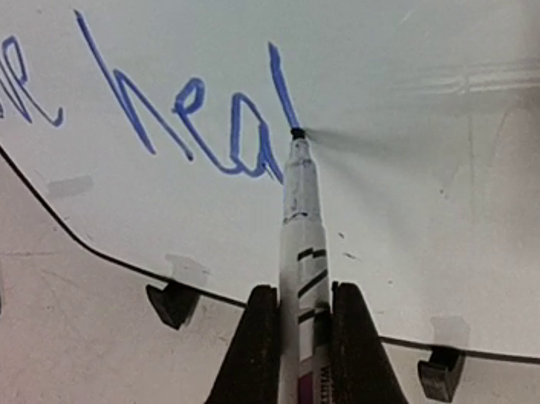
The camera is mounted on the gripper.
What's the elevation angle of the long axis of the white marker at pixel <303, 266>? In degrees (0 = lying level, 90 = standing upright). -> 26 degrees.
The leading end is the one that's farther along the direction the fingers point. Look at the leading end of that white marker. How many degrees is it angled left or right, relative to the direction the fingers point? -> 1 degree left.
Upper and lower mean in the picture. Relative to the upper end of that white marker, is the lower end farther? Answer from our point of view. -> Nope.
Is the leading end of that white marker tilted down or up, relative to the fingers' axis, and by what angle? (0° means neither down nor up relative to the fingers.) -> 5 degrees down.
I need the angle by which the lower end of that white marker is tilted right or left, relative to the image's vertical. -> 1 degree right.
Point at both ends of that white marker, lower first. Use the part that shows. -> <307, 403> and <300, 129>
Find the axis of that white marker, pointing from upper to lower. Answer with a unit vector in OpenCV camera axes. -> [-0.04, 0.63, -0.77]
